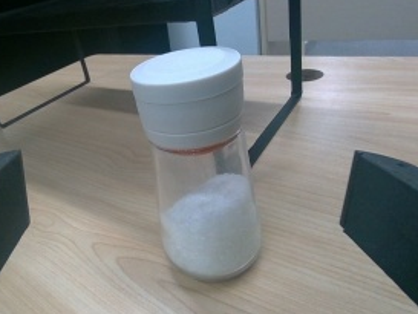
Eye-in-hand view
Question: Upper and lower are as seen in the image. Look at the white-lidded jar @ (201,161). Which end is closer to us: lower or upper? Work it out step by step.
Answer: Ends: upper (188,48); lower (215,280)
Axis, lower to upper (right, down, forward): [-0.08, -0.84, -0.54]
Result: Upper.

